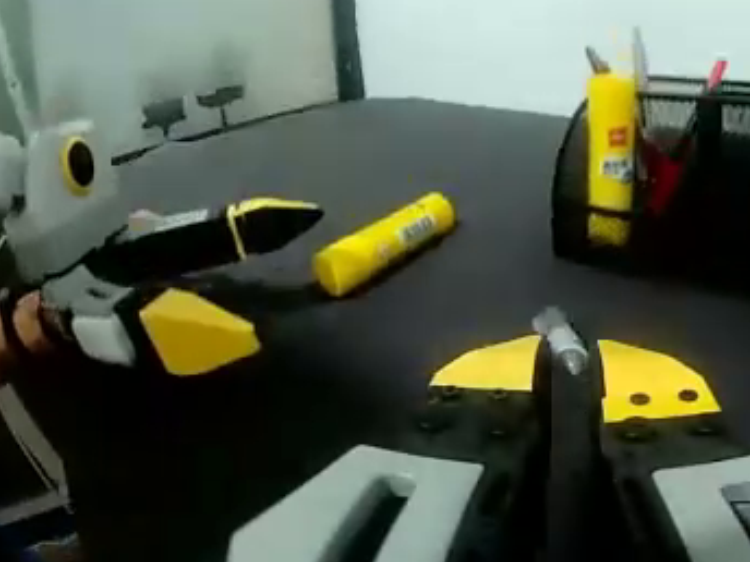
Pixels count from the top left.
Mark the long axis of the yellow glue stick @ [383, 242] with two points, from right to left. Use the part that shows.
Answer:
[450, 204] and [317, 280]
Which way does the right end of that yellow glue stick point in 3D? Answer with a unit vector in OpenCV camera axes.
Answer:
[0.75, -0.47, 0.46]
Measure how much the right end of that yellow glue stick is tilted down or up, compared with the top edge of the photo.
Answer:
30 degrees up
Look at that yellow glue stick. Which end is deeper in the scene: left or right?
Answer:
Right
